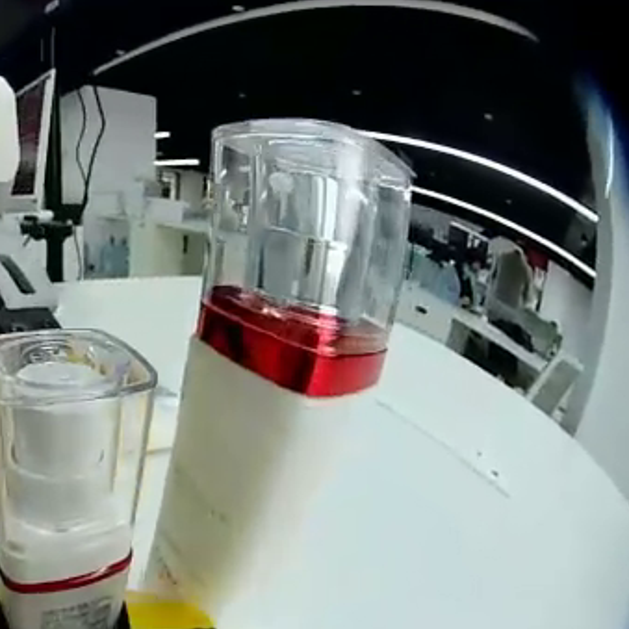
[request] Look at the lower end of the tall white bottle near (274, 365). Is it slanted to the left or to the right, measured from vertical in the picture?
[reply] left
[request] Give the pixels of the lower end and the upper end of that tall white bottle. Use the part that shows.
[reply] (192, 603) and (301, 117)
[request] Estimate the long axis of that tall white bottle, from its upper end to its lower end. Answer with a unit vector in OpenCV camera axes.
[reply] (-0.23, 0.97, 0.00)
